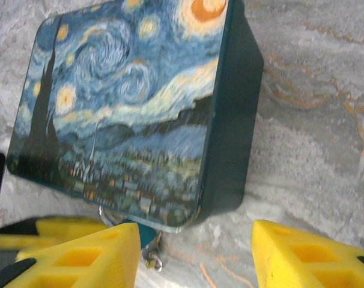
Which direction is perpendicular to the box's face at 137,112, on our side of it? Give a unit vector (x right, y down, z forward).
[-0.50, -0.15, -0.85]

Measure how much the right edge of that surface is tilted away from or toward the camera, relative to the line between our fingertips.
Toward by 27 deg

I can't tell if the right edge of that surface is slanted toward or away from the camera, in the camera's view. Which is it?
Toward

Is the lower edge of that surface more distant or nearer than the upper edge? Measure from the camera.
Nearer

